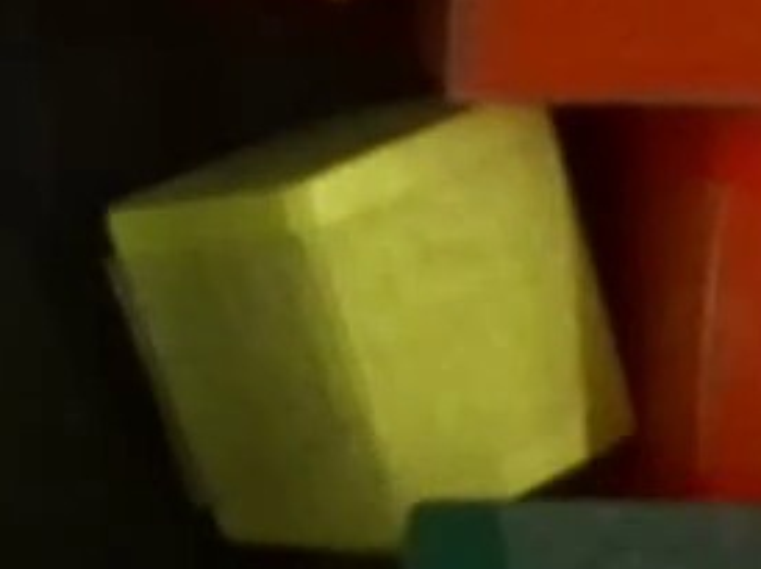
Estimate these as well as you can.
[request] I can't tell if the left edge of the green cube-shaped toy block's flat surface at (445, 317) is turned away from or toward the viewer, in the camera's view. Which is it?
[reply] toward
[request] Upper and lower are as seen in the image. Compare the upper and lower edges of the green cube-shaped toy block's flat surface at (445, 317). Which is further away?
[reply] lower
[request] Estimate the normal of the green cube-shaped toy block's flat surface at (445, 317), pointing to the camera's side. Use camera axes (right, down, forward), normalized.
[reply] x=0.46, y=0.13, z=-0.88
